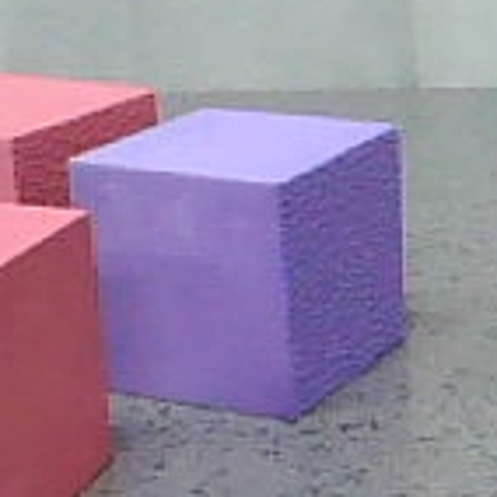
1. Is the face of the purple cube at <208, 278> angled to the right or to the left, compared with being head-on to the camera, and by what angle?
left by 35°
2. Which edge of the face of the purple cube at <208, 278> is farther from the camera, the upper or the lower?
lower
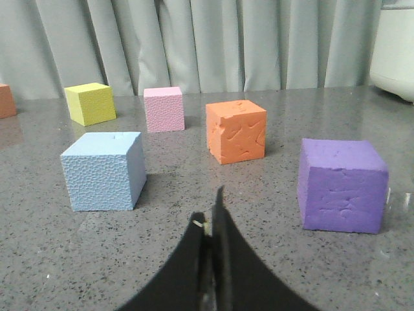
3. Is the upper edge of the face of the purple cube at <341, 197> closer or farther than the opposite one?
closer
